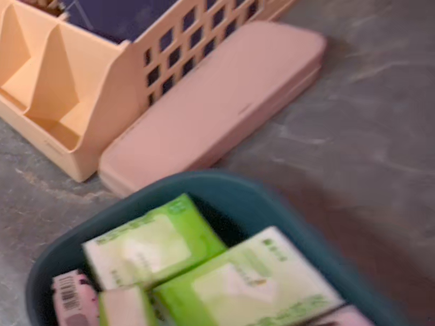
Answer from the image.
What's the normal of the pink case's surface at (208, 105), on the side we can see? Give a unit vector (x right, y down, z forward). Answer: [0.02, -0.62, -0.79]
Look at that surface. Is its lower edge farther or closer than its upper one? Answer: Closer.
